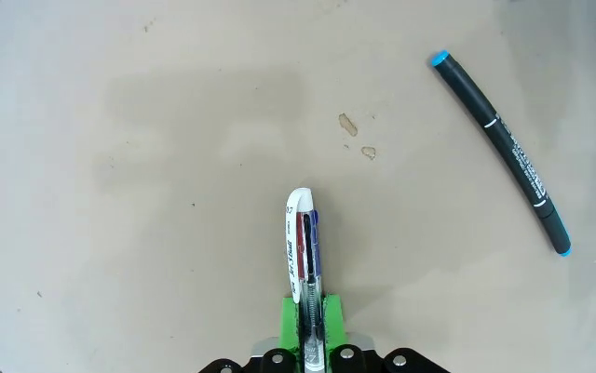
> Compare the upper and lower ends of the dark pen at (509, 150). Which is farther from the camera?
Lower.
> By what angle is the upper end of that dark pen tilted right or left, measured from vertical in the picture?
33° left.
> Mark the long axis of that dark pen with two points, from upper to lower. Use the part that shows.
(436, 55) and (567, 255)
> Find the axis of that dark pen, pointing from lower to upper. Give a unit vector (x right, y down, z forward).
[-0.74, -0.65, -0.18]
